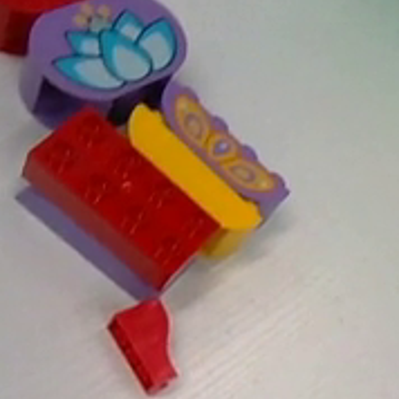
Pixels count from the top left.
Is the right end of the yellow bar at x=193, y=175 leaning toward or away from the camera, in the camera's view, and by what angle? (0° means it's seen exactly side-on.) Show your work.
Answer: Ends: right x=252, y=232; left x=128, y=114
Axis, left to right (right, down, forward): x=0.72, y=0.69, z=-0.10
Result: 7 degrees toward the camera.
